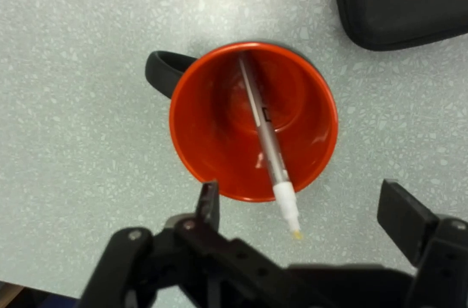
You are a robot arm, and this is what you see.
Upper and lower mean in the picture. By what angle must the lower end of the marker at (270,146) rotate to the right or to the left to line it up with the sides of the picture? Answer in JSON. {"turn": "left", "degrees": 17}
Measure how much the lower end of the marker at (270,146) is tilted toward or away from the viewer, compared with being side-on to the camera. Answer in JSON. {"direction": "toward", "degrees": 32}
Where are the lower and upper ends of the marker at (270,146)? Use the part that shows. (298,239) and (242,52)
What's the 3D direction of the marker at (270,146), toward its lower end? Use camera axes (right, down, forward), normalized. x=0.20, y=0.85, z=-0.49
